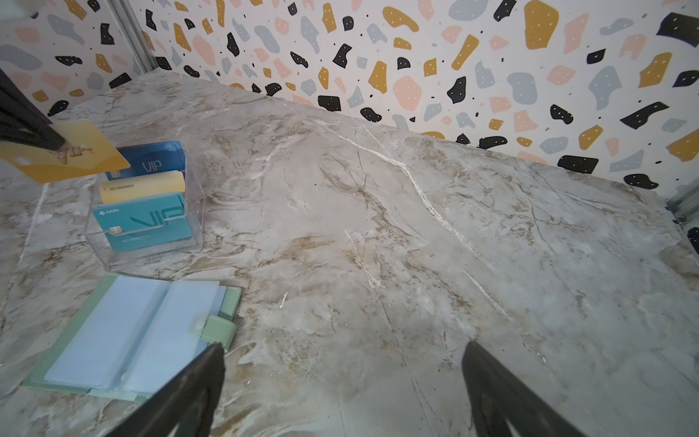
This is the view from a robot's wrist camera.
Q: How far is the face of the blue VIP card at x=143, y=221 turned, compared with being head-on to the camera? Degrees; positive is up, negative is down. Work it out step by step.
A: Normal (right, down, forward): (0.31, 0.41, -0.86)
Result: -26
